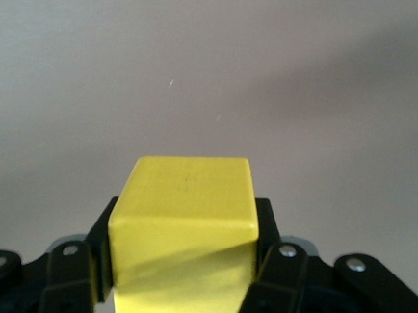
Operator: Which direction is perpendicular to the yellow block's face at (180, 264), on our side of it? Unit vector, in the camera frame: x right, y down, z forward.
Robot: (-0.07, 0.46, -0.88)
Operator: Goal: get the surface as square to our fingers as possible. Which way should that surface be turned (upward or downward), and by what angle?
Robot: turn it 10° up
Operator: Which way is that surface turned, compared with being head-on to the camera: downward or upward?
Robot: down
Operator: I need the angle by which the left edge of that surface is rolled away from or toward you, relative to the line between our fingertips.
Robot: 3° away
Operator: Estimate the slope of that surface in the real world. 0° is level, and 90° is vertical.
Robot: 5°
